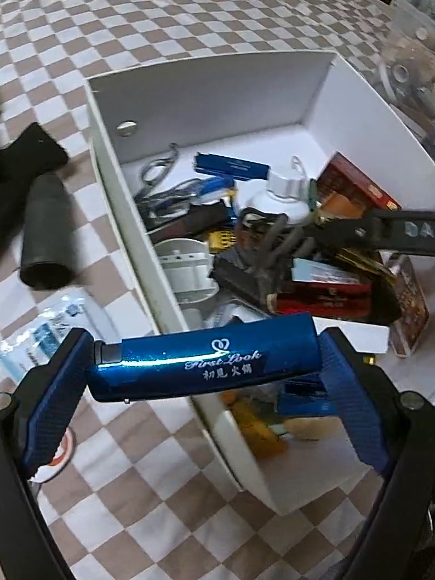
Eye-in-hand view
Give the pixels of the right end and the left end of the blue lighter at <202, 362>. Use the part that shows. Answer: <318, 340> and <86, 374>
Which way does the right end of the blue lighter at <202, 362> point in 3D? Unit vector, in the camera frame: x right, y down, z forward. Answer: [0.99, -0.15, 0.07]
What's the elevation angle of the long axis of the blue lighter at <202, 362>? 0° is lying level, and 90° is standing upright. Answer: 11°
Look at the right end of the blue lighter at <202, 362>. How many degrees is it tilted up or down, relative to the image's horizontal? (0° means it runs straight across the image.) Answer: Up by 8°
